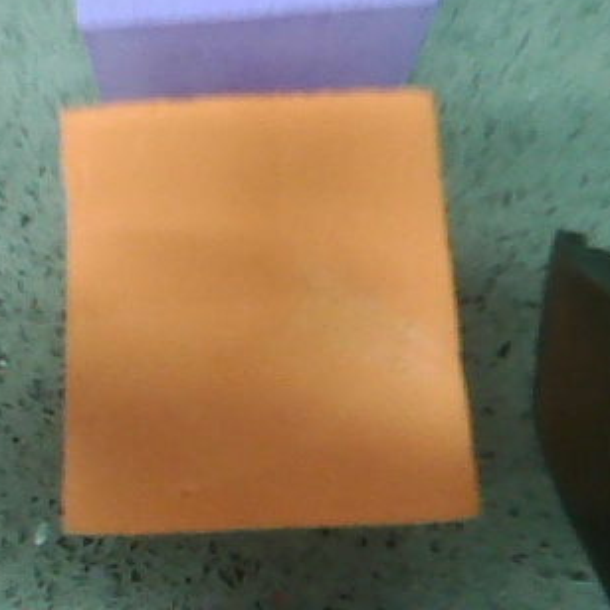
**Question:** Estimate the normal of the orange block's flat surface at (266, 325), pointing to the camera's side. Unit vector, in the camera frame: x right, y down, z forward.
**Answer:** (0.05, -0.19, -0.98)

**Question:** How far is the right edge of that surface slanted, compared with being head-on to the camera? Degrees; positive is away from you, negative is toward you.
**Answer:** 0

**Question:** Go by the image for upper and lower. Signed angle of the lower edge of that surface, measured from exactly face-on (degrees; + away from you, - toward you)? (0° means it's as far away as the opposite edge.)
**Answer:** -10

